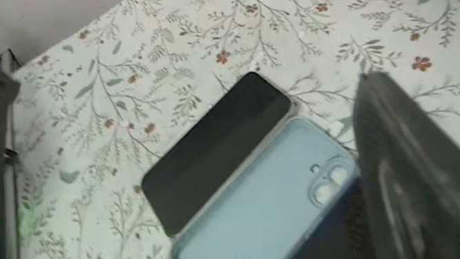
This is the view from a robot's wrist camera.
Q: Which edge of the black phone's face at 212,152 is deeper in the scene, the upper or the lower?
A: Upper
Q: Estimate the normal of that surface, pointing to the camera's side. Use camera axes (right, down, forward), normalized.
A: (-0.36, -0.62, -0.70)
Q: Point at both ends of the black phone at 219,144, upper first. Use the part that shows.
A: 276,80 and 155,215
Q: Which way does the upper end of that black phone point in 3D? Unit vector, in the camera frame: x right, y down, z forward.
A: (0.72, -0.66, 0.21)
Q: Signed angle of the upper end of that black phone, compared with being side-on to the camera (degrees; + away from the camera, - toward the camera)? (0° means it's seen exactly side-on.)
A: 10
